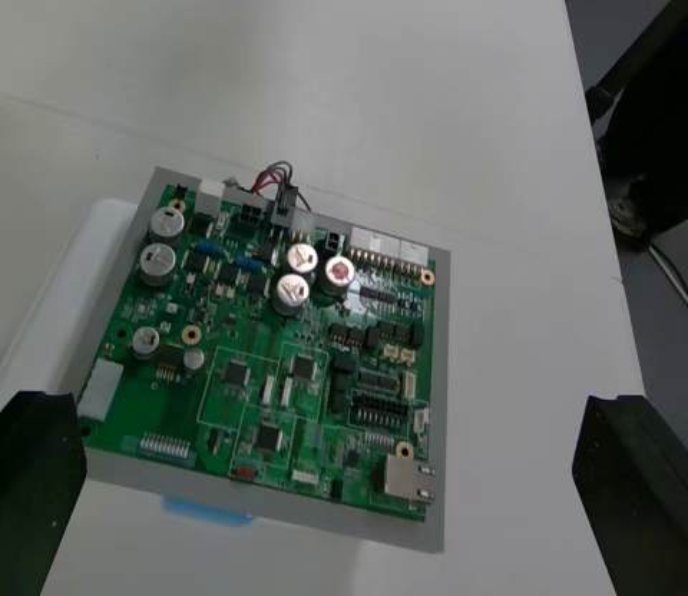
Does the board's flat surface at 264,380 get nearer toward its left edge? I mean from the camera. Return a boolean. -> true
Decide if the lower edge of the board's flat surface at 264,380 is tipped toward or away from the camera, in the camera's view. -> toward the camera
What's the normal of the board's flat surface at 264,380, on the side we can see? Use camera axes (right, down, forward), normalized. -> x=0.28, y=-0.35, z=-0.89
